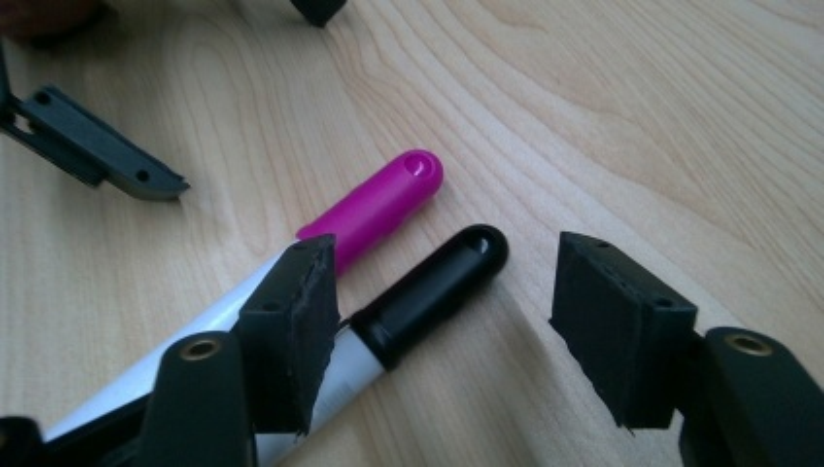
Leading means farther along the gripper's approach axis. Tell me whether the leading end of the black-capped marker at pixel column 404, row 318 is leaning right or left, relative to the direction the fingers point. right
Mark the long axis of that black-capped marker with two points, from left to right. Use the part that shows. column 301, row 413 and column 498, row 230
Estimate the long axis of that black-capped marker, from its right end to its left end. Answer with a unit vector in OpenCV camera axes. x=-0.73, y=0.63, z=-0.26
